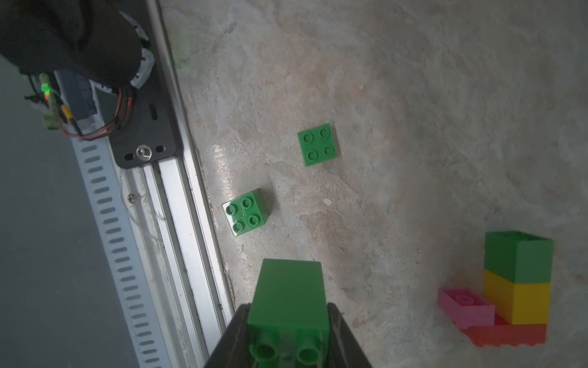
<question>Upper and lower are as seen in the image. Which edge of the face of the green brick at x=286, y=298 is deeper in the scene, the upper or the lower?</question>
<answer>upper</answer>
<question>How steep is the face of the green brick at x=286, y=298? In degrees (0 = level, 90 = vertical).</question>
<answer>77°</answer>
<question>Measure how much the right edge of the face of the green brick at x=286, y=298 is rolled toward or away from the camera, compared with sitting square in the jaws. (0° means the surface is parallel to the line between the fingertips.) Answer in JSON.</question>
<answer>{"direction": "none", "degrees": 0}</answer>
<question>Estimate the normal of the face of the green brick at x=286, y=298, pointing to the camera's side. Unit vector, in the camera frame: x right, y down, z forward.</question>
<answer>x=0.01, y=-0.96, z=-0.27</answer>
